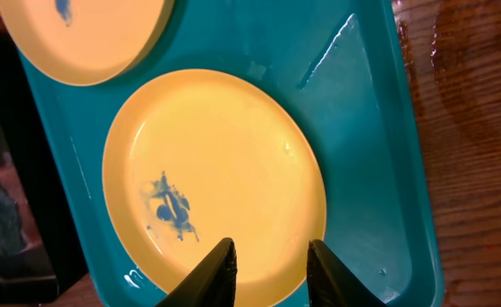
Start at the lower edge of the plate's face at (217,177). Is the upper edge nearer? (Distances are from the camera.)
Yes
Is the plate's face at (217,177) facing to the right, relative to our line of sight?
No
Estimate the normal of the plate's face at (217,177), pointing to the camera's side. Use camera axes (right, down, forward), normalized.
x=-0.38, y=0.17, z=-0.91
